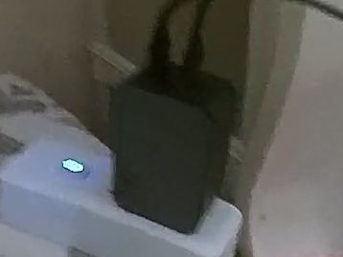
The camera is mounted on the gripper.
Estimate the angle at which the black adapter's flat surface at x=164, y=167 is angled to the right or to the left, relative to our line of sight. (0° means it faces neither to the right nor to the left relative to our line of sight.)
To the left by 22 degrees
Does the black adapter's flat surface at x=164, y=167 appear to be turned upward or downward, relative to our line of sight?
Downward
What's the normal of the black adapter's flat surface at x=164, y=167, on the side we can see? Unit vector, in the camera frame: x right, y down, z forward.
(-0.31, 0.44, -0.85)
